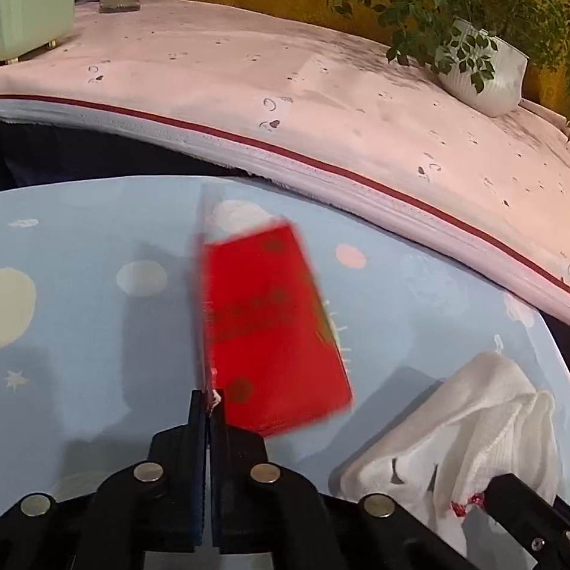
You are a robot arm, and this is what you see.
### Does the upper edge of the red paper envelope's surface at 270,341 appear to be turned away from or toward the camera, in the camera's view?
away from the camera

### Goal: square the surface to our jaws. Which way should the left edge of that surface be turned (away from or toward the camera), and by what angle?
turn it toward the camera by 19°

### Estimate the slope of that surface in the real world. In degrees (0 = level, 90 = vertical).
23°

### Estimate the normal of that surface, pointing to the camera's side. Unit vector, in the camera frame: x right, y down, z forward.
x=-0.13, y=-0.54, z=-0.83

